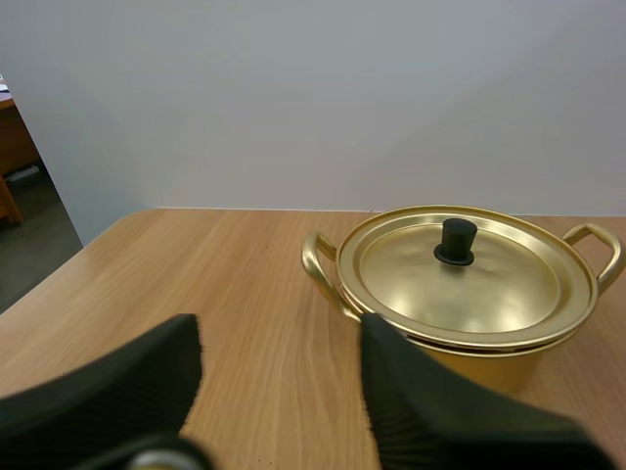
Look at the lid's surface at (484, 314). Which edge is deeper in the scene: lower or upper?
Upper.
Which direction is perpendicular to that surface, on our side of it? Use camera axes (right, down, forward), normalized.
(-0.08, -0.86, -0.50)
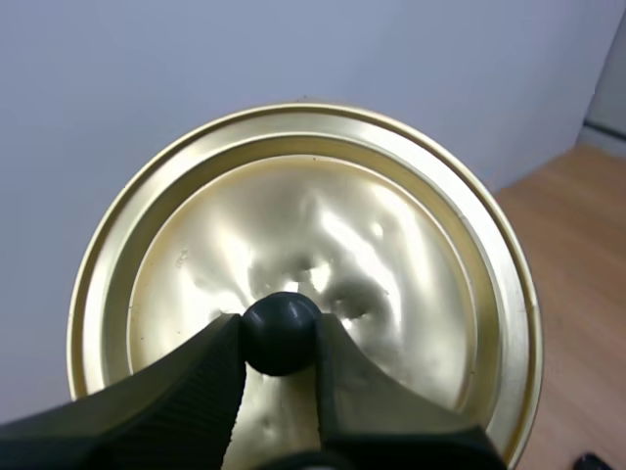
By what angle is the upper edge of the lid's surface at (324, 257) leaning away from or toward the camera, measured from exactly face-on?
3° away.
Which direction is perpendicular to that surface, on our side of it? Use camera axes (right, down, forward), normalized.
(-0.11, -0.12, -0.99)
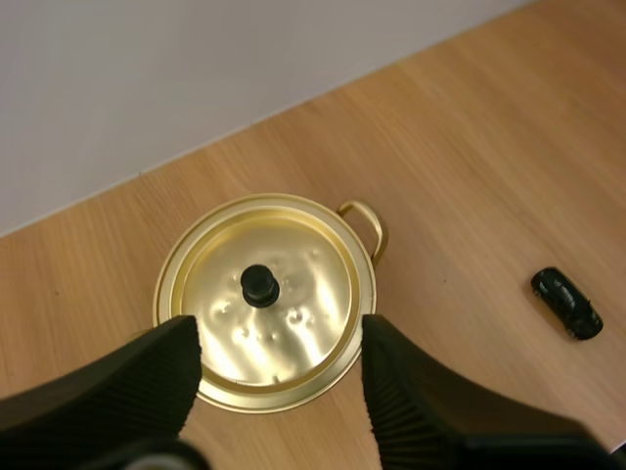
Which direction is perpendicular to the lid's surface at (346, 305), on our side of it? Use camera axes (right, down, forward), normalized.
(-0.06, -0.41, -0.91)
